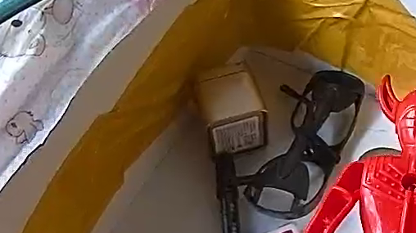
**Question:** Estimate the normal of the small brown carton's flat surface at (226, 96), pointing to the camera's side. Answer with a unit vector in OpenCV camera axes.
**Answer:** x=-0.14, y=-0.61, z=-0.78

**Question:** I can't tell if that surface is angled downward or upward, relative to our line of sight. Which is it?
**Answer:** Up.

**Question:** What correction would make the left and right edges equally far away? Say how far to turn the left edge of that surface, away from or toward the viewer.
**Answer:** Turn it toward the viewer by 8°.

